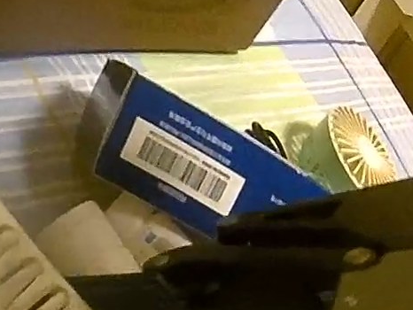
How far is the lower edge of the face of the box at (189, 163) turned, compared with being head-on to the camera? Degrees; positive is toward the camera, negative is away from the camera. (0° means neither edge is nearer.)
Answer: -13
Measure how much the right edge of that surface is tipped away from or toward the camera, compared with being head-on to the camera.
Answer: 16° away from the camera
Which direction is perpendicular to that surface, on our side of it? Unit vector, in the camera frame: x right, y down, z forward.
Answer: [0.30, 0.21, -0.93]
